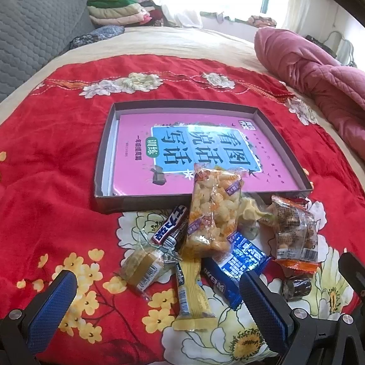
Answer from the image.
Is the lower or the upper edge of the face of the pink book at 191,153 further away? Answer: Upper.
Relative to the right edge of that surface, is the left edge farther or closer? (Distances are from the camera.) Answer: Closer.
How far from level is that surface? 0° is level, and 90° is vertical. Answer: 2°.
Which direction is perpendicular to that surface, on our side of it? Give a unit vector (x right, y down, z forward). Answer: x=0.12, y=-0.64, z=-0.76
